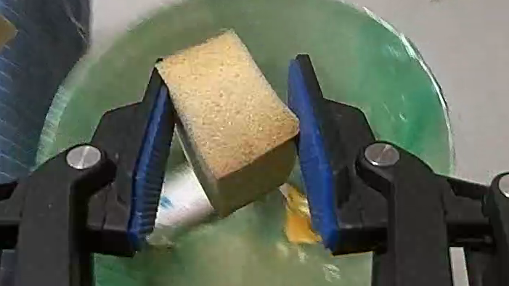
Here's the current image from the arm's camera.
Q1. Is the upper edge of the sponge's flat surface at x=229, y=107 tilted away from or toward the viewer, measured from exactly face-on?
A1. Away from the viewer

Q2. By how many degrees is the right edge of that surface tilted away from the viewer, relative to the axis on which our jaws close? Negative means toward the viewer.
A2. -2

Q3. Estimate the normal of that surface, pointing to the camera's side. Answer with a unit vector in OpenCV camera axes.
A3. (0.01, -0.39, -0.92)

